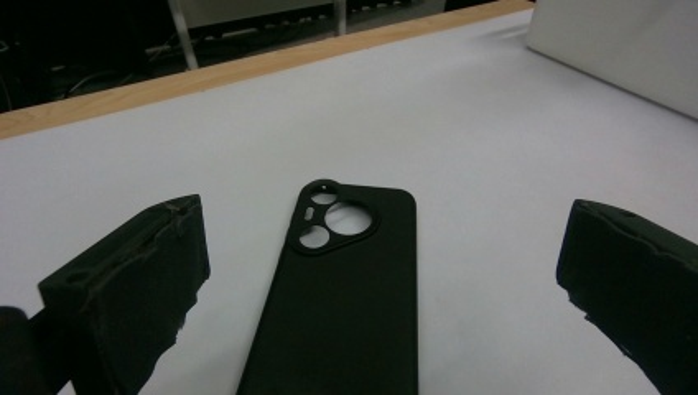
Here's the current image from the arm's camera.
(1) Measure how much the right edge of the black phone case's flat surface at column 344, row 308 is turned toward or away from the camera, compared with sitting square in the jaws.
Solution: away from the camera by 1°
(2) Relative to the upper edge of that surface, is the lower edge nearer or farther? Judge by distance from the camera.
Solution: nearer
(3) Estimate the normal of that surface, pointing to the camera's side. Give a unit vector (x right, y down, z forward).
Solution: [0.02, -0.72, -0.70]
